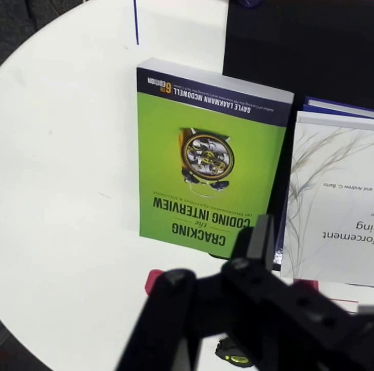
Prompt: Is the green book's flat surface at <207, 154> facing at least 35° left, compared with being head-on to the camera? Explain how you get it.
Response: Normal (right, down, forward): [-0.33, 0.52, -0.79]
Result: No.

